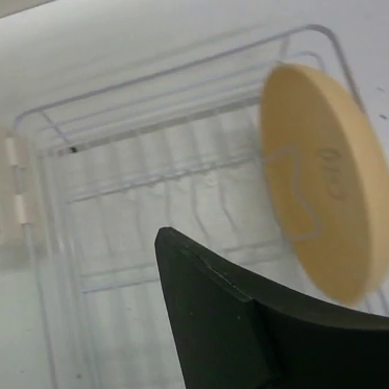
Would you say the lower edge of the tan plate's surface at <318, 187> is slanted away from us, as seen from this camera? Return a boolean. true
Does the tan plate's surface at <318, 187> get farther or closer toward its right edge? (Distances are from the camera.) closer
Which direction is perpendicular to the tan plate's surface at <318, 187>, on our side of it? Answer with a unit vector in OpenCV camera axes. x=-0.97, y=0.21, z=-0.09
